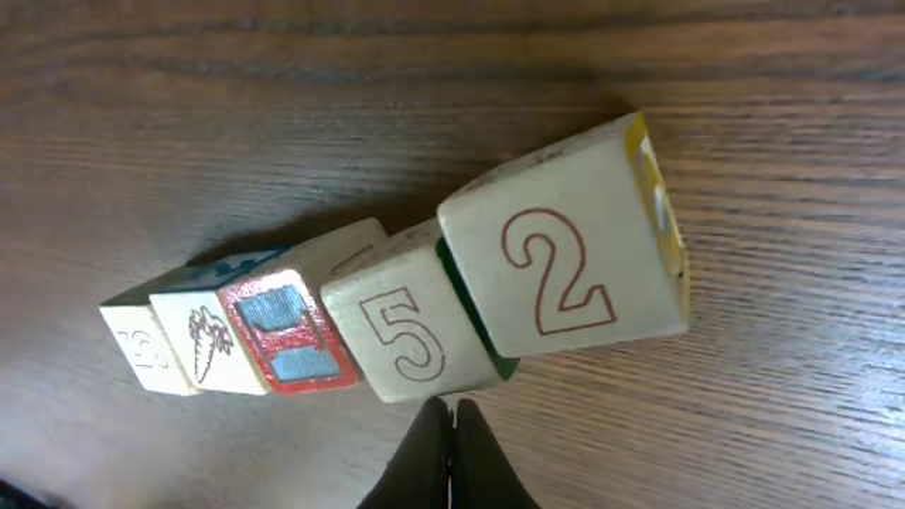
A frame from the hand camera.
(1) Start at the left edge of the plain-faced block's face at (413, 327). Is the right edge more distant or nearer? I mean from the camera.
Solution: Nearer.
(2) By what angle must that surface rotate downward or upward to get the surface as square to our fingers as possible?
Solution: Turn it downward by 2 deg.
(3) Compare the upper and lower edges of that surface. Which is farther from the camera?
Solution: The lower edge.
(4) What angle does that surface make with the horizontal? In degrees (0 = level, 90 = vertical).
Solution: 4 deg.
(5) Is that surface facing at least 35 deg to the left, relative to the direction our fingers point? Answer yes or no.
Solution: No.
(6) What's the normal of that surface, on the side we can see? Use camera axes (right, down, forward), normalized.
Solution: [-0.36, 0.35, -0.87]
